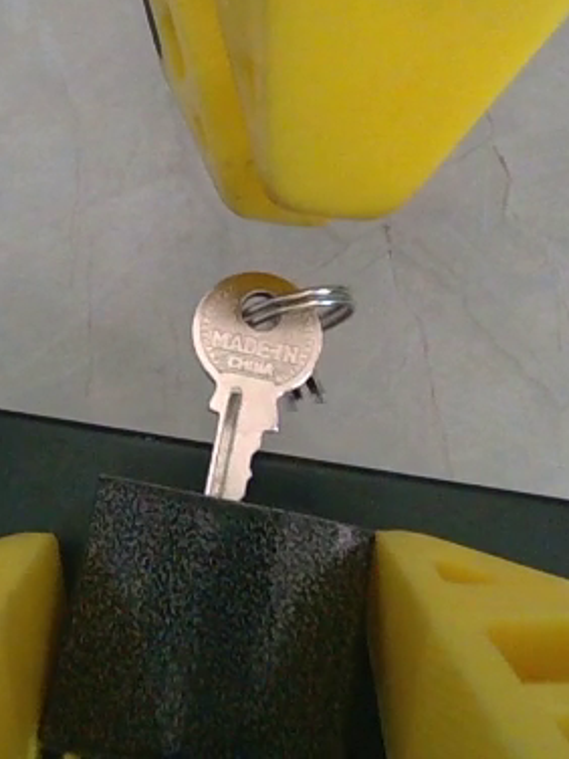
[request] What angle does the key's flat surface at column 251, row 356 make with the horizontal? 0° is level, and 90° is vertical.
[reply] 6 degrees
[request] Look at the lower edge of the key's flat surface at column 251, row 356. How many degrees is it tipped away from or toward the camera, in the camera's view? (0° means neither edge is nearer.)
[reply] 8 degrees toward
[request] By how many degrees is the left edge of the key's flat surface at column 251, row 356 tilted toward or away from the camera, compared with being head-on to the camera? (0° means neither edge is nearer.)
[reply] 5 degrees toward
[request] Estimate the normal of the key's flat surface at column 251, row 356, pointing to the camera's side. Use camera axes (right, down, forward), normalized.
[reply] (0.13, -0.10, -0.99)
